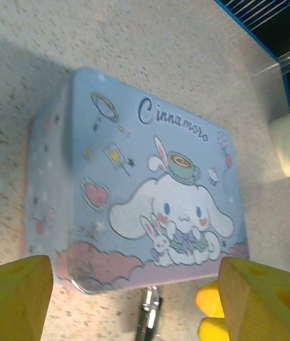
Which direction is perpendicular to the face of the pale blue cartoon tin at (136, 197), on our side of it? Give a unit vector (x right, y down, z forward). x=0.67, y=-0.24, z=-0.70
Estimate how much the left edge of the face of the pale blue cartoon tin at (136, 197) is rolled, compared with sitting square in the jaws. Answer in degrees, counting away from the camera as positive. -41
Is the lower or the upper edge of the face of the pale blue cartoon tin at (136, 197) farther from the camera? the upper edge
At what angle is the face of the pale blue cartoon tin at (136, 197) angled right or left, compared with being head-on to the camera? 42 degrees right
